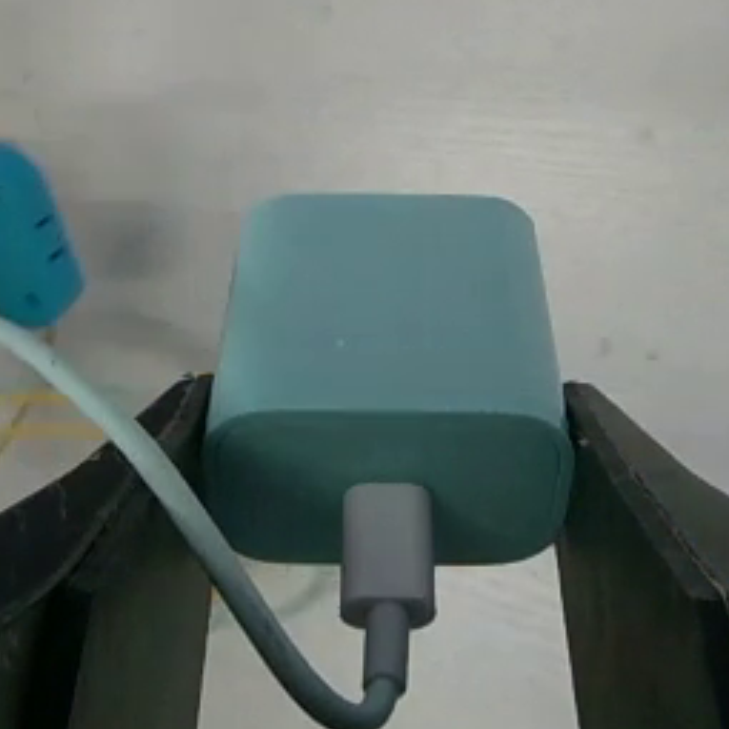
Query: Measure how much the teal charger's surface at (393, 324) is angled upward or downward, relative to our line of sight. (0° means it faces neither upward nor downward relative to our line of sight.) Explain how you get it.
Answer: Normal (right, down, forward): [-0.02, -0.71, -0.70]
Result: 47° up
